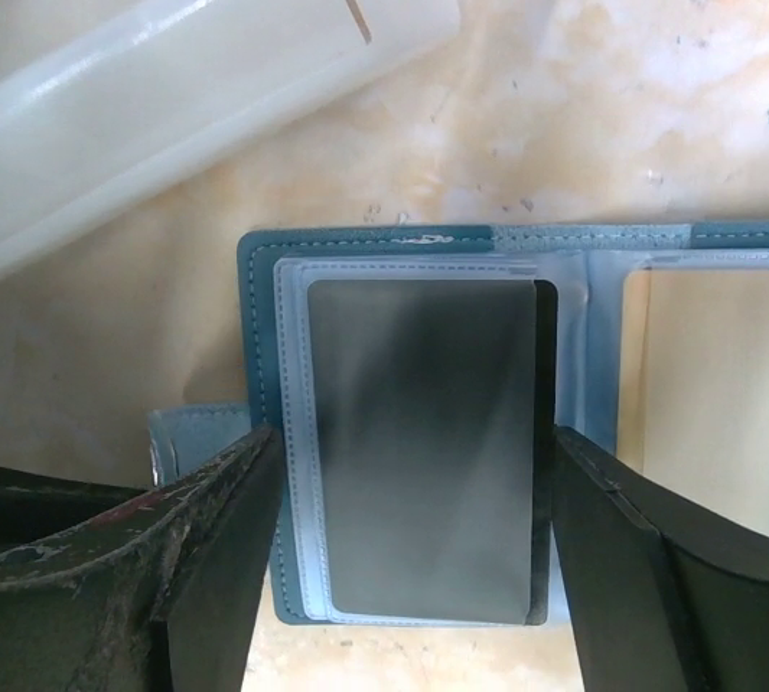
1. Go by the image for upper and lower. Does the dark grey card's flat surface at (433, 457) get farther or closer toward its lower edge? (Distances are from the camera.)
Farther
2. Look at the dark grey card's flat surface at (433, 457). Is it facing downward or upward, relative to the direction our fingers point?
Up
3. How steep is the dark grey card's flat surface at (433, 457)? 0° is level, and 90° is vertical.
4°
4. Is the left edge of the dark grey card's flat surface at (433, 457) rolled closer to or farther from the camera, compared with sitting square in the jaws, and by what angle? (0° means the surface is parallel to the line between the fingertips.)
Farther by 5°
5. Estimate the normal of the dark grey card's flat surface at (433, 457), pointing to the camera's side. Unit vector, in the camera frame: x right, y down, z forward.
(-0.16, 0.24, -0.96)
